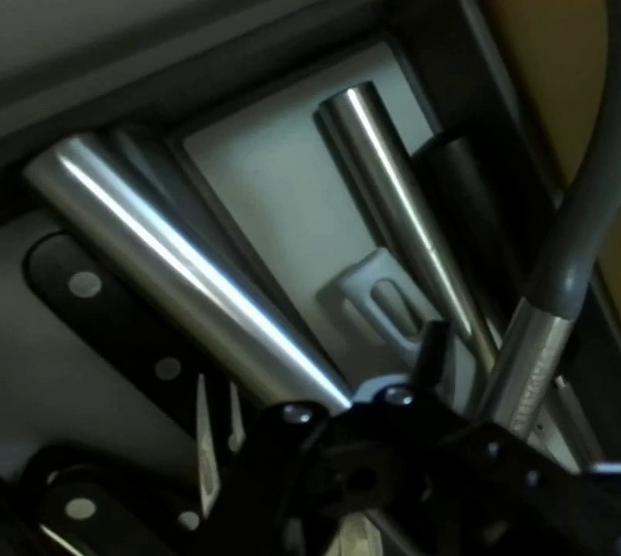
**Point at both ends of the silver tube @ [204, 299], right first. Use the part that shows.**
[338, 418] and [41, 153]

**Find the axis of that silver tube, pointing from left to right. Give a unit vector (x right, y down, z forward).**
(0.69, 0.72, 0.12)

